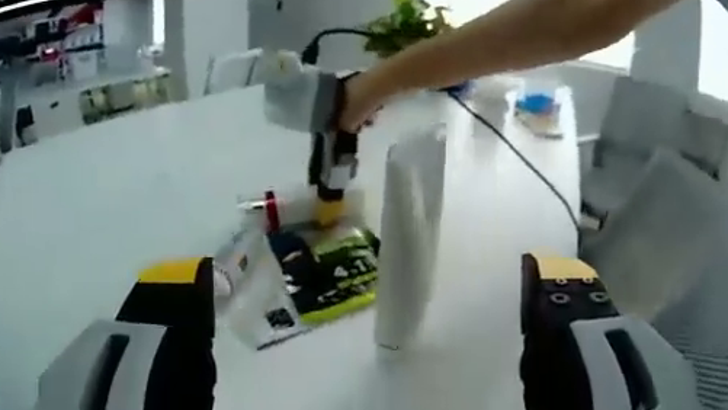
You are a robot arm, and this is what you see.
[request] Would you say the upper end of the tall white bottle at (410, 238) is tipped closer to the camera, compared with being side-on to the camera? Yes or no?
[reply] Yes.
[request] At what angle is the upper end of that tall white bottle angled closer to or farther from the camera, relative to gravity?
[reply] 4 degrees farther.
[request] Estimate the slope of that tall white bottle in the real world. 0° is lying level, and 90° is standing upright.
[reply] 86 degrees.
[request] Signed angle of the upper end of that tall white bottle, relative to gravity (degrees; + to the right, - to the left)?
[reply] -2
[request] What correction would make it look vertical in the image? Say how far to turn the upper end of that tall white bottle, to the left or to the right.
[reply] Turn it 5 degrees left.
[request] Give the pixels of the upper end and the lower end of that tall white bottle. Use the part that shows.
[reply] (418, 124) and (396, 349)
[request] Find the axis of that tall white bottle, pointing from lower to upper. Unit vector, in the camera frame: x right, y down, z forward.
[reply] [0.00, -0.88, -0.48]
